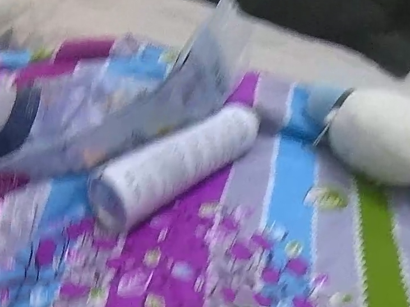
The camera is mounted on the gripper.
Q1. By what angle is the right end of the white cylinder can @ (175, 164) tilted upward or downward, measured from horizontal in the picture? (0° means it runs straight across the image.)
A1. 30 degrees up

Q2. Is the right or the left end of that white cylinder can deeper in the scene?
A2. Right

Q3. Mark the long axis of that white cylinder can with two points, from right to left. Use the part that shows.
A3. (259, 119) and (94, 214)

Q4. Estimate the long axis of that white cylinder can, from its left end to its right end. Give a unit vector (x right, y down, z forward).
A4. x=0.64, y=-0.35, z=0.68

